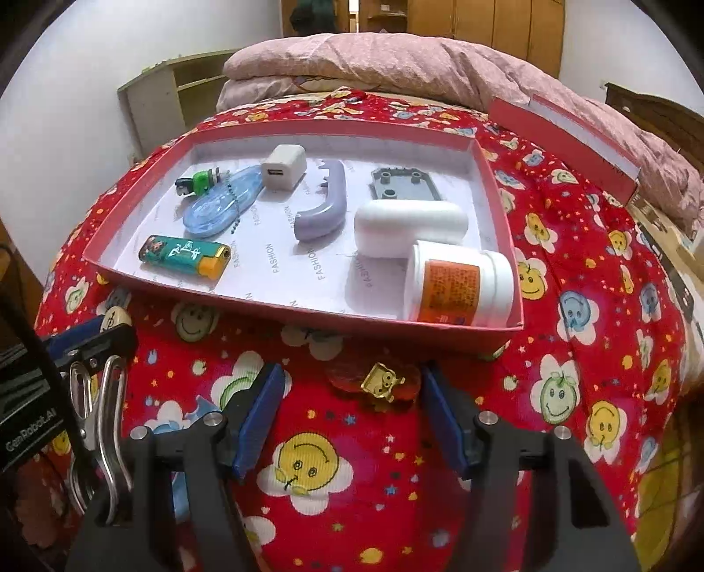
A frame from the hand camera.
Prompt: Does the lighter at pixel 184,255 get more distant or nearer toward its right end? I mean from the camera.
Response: Nearer

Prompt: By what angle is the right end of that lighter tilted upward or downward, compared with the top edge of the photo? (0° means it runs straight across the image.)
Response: Downward by 12 deg

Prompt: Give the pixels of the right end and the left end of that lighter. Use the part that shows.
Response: 229,265 and 139,246

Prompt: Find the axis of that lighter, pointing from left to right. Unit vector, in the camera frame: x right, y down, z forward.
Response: [0.97, 0.21, -0.14]

